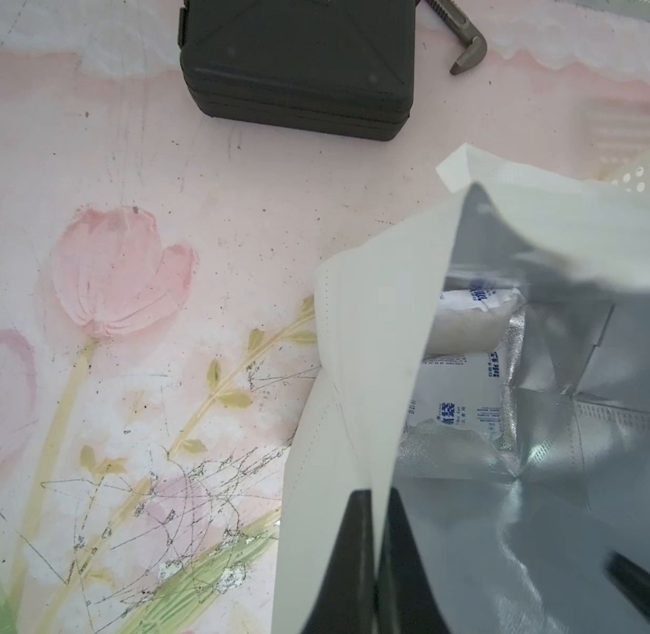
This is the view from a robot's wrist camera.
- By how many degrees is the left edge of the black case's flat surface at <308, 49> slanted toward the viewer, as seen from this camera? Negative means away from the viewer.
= 4
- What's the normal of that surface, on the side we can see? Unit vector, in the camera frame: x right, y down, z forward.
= x=0.07, y=-0.02, z=-1.00
